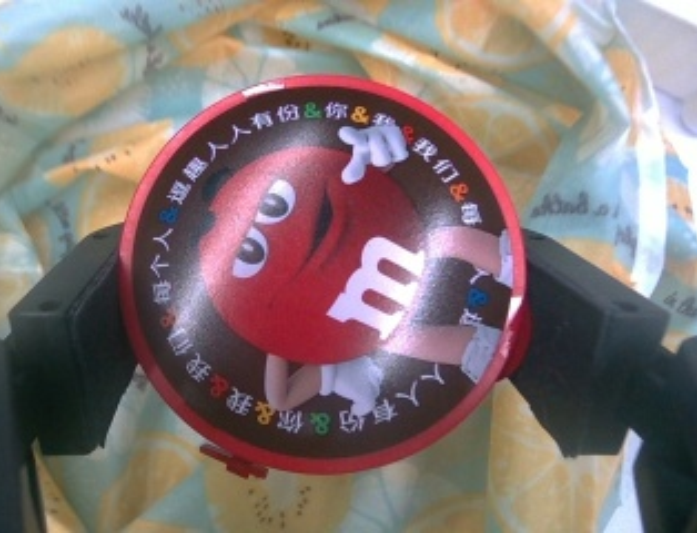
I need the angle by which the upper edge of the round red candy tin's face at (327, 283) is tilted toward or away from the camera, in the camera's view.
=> Away by 4 deg
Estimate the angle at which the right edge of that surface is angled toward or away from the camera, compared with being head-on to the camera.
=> Away by 2 deg
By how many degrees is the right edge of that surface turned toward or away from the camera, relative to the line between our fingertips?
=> Toward by 4 deg
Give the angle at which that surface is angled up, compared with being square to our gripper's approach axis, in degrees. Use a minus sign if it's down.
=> 23
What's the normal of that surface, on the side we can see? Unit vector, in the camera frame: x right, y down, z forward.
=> [0.07, -0.10, -0.99]
